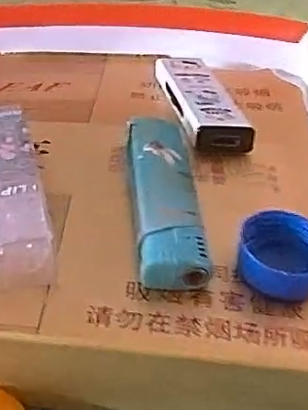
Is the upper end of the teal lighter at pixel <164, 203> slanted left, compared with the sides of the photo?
yes
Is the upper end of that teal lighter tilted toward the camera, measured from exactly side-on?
no
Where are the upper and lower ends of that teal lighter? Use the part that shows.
<149, 116> and <176, 291>
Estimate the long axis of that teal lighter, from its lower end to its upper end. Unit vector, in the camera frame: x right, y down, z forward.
(-0.08, -0.65, 0.75)
